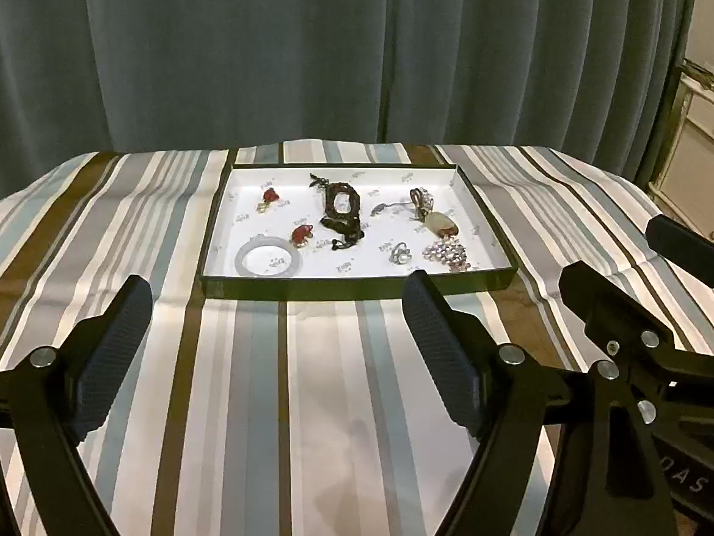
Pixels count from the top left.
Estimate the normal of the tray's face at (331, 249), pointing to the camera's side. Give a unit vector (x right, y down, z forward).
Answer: (0.10, -0.69, -0.72)
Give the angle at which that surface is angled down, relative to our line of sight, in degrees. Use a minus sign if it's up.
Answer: -46
